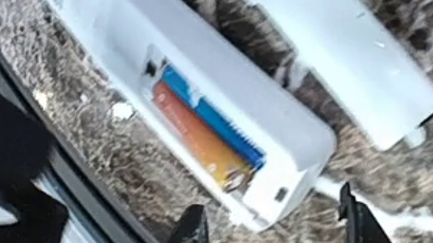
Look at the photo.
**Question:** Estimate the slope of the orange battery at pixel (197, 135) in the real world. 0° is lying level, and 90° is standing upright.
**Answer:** 4 deg.

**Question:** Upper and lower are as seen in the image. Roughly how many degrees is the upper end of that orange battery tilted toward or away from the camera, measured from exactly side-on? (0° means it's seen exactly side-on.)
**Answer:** 26 deg away.

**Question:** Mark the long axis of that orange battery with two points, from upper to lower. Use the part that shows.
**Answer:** (154, 85) and (241, 185)

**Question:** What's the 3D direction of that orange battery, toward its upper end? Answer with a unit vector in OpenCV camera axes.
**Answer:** [-0.60, -0.67, 0.42]

